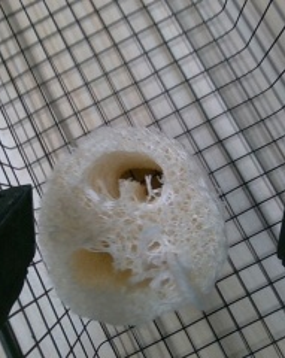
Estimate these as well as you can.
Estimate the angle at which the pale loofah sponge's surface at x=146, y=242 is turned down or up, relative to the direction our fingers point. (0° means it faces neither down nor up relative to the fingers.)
26 deg up

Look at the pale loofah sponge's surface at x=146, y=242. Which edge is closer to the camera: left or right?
Right

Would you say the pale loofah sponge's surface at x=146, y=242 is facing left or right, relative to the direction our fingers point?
Left

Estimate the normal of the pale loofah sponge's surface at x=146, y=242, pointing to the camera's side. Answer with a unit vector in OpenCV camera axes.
x=-0.24, y=-0.13, z=-0.96

